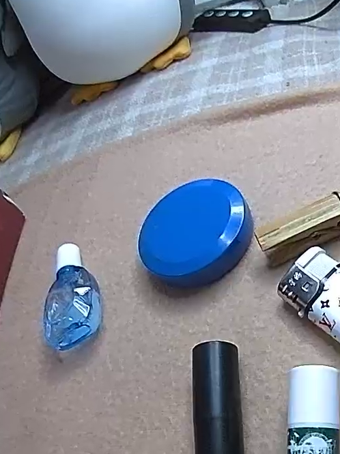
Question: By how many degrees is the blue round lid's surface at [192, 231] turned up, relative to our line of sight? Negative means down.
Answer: 36

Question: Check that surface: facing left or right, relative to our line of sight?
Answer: left

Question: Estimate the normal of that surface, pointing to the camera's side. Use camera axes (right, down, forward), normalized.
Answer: [-0.45, -0.54, -0.71]

